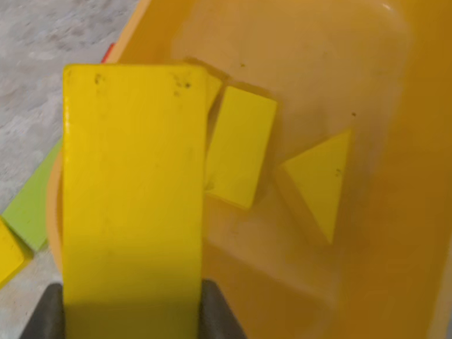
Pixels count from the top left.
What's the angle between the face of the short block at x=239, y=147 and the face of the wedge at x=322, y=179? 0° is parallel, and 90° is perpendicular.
3 degrees.
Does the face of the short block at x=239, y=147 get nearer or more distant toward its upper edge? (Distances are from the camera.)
More distant.
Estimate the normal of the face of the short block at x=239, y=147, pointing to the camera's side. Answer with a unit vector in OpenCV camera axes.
x=0.11, y=-0.17, z=-0.98
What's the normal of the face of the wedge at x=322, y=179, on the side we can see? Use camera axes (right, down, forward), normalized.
x=0.12, y=-0.11, z=-0.99
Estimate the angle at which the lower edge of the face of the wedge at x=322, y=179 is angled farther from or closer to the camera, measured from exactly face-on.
Closer by 6 degrees.
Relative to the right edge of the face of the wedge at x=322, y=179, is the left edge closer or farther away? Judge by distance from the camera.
Closer.
